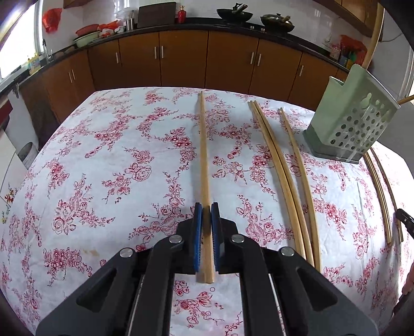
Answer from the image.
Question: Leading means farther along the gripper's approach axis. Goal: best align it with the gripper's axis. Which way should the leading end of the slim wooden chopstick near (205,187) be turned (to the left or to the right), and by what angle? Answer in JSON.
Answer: {"turn": "right", "degrees": 2}

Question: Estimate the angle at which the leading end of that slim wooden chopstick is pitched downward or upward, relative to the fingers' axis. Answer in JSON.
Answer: {"direction": "up", "degrees": 37}

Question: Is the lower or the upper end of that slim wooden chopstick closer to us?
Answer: The lower end

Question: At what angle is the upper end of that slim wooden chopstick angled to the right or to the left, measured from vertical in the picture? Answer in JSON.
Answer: {"direction": "left", "degrees": 2}

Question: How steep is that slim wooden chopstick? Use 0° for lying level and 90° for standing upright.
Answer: 0 degrees

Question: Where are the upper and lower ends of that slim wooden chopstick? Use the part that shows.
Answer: (201,91) and (209,283)

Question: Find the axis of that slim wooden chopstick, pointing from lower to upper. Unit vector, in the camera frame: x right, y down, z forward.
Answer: x=-0.04, y=-0.79, z=0.61

